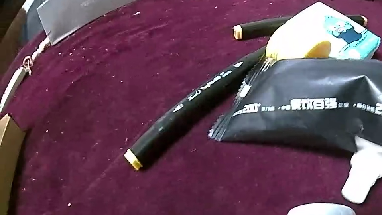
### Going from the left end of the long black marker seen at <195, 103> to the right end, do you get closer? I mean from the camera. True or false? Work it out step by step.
Ends: right <268, 52>; left <132, 166>
Axis, left to right (right, down, forward): (0.75, -0.62, 0.26)
Result: False.

